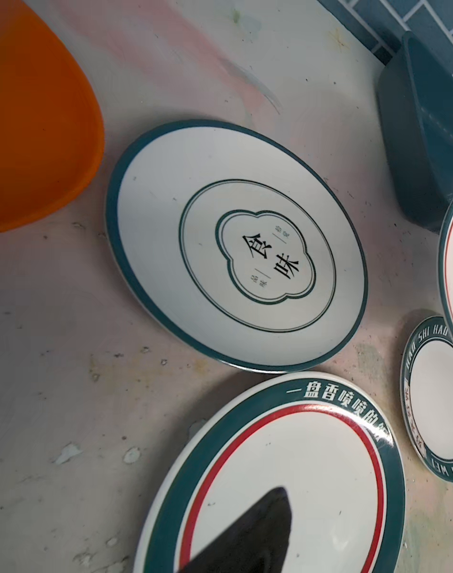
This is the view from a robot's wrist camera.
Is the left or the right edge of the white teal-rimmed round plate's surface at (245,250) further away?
The right edge
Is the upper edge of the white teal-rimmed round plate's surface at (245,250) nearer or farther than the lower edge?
Farther
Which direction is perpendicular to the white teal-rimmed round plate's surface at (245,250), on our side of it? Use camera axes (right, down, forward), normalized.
(0.37, -0.29, -0.88)
